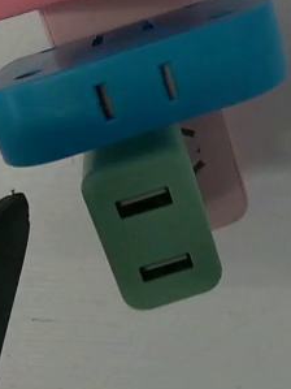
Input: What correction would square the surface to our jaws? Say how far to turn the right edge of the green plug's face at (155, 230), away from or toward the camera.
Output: turn it toward the camera by 3 degrees
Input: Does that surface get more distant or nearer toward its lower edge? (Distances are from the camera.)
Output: more distant
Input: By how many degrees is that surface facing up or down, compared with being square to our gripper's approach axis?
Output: up by 30 degrees
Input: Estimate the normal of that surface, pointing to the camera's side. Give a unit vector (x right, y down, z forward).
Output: (-0.01, 0.44, -0.90)
